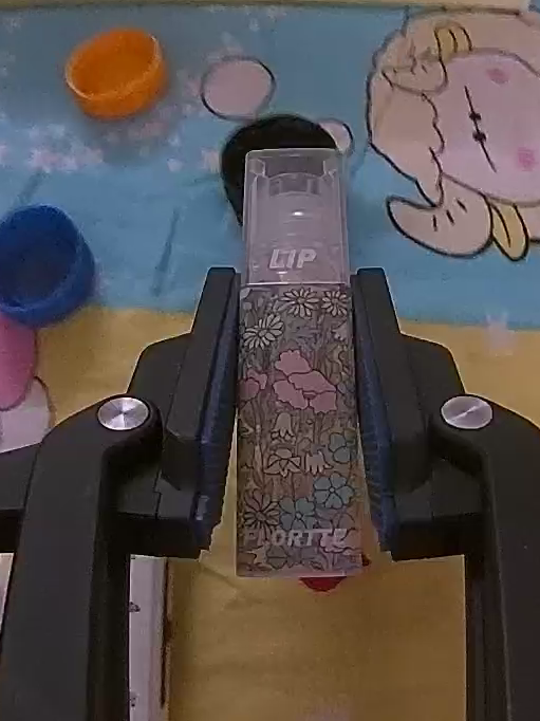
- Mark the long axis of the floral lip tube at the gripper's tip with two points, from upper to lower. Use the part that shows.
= x=298, y=149 and x=300, y=576
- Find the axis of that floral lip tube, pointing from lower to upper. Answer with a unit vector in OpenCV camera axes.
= x=0.02, y=-0.95, z=0.32
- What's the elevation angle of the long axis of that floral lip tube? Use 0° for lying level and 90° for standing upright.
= 1°.
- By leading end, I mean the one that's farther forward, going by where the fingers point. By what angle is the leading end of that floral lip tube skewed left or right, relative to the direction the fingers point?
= 0°.
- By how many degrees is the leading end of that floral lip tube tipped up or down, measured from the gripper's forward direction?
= Up by 35°.
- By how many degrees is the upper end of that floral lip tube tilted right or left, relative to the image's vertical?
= 0°.
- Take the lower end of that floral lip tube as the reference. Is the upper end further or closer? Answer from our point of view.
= Further.
